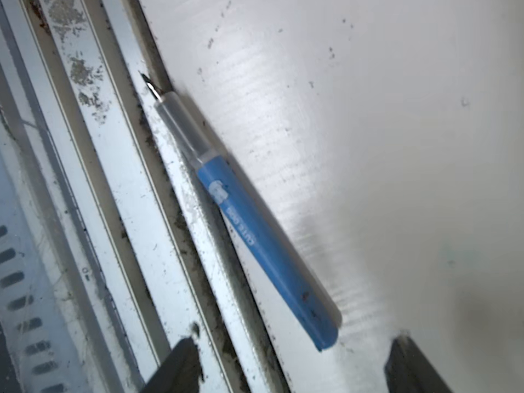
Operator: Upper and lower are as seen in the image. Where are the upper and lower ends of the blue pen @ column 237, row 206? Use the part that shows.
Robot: column 145, row 72 and column 333, row 344
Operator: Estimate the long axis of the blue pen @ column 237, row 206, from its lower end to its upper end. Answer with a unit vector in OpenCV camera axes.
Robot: x=-0.60, y=-0.80, z=0.02
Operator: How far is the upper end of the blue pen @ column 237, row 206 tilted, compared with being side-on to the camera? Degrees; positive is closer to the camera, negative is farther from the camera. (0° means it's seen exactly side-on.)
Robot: -3
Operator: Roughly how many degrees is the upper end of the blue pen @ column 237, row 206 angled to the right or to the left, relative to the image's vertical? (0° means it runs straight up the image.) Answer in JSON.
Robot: {"direction": "left", "degrees": 35}
